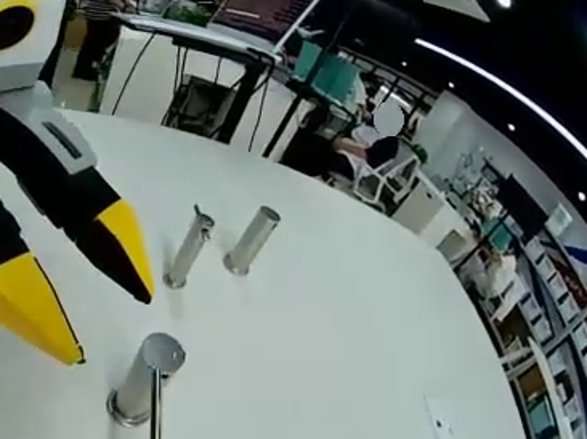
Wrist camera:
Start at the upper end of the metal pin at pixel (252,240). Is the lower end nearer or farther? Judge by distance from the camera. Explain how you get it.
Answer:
Ends: lower (231,271); upper (272,209)
Axis, upper to lower (right, down, forward): x=-0.55, y=0.75, z=0.36
Result: Farther
